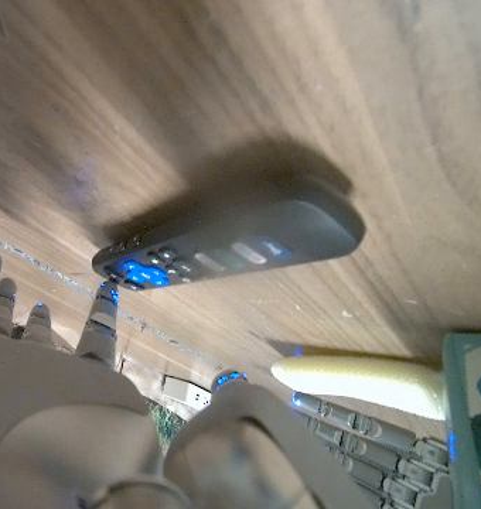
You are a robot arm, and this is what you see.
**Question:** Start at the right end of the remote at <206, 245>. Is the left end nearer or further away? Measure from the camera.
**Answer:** further away

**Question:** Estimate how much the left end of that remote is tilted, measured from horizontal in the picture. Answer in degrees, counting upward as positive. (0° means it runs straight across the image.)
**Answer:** -14

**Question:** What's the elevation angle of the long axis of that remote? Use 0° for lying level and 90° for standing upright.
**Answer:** 1°

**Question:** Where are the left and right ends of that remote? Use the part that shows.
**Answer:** <94, 273> and <360, 207>

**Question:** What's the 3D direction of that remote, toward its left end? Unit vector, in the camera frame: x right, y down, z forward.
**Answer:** x=-0.82, y=0.16, z=0.55

